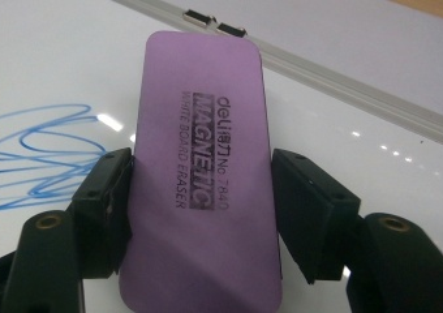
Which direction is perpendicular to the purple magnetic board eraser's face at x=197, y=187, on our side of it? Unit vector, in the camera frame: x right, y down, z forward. (0.16, -0.35, -0.92)
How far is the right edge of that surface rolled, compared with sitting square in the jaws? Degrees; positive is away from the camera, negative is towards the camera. 0
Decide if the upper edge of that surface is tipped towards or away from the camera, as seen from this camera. away
